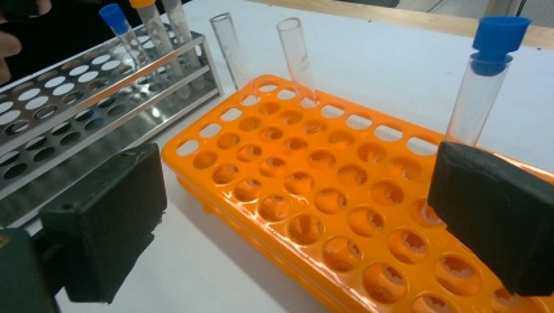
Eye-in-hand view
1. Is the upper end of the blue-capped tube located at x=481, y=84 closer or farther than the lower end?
closer
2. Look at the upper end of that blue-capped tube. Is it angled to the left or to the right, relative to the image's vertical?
to the right
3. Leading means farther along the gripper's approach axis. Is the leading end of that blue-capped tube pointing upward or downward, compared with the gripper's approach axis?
downward
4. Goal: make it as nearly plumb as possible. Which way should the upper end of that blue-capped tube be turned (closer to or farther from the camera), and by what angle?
turn it closer to the camera by 6°
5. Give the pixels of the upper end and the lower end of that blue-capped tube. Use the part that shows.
x=507, y=16 and x=460, y=143
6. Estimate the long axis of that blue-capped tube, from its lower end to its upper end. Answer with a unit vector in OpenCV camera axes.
x=-0.12, y=-0.75, z=-0.65
